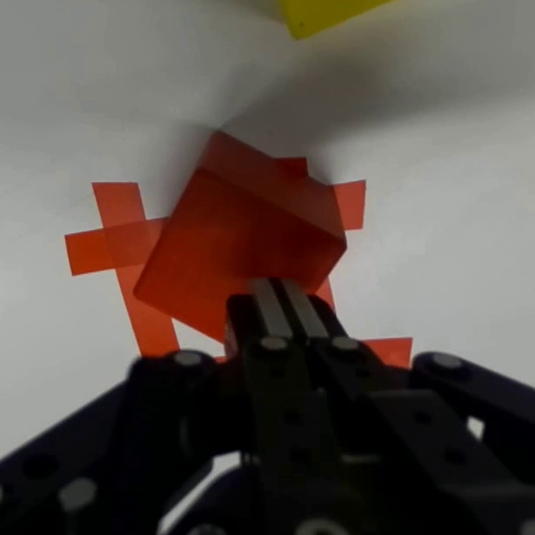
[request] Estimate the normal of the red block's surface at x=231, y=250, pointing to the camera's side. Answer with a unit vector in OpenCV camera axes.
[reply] x=-0.05, y=0.41, z=-0.91
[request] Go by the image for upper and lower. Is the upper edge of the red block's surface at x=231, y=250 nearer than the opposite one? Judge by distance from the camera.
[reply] yep
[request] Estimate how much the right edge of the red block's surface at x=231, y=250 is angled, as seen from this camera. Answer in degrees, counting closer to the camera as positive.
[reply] 7
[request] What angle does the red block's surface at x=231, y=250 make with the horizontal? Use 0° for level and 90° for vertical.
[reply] 1 deg
